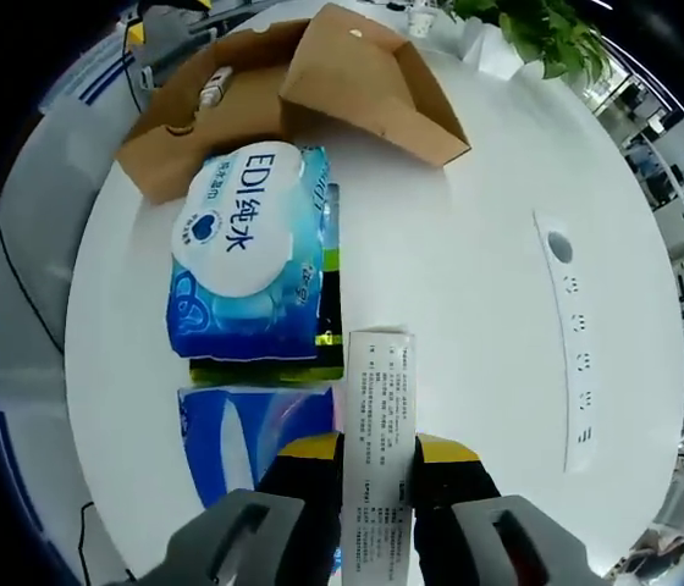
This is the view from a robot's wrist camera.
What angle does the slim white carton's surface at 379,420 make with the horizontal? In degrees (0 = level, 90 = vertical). 10 degrees
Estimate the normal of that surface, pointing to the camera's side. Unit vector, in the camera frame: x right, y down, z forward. x=-0.05, y=-0.42, z=-0.91
